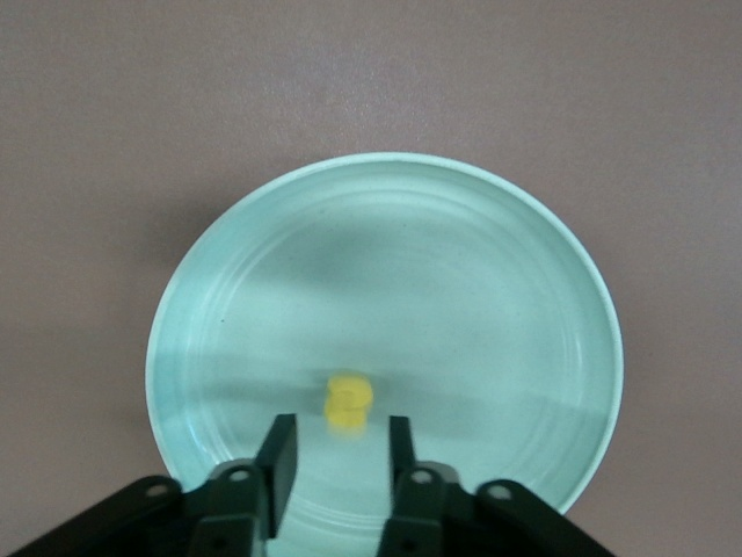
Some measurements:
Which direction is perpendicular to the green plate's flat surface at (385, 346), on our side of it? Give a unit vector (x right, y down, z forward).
[0.02, 0.23, -0.97]
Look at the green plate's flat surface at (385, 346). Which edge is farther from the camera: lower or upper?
The lower edge.
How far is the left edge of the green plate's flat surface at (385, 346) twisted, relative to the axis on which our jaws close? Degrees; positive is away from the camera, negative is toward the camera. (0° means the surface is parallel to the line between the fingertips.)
-1
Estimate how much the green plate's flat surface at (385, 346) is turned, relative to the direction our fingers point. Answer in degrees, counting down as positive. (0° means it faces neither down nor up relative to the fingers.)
7
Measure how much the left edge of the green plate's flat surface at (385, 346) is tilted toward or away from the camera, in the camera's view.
3° toward the camera.
